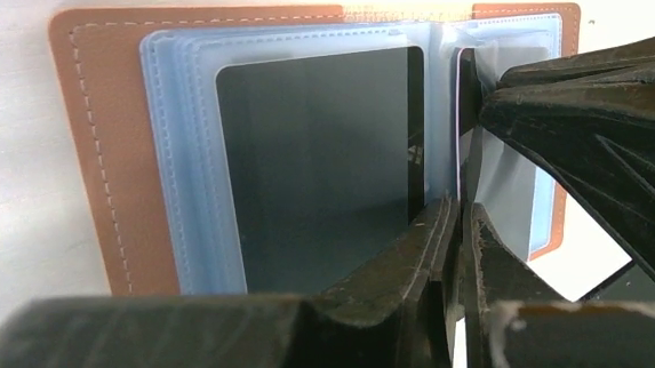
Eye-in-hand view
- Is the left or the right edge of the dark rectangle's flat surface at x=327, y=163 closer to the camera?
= The left edge.
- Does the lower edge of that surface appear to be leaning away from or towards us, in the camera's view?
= Away from us.
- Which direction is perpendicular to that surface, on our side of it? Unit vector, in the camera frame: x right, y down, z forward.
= [0.43, 0.28, -0.86]
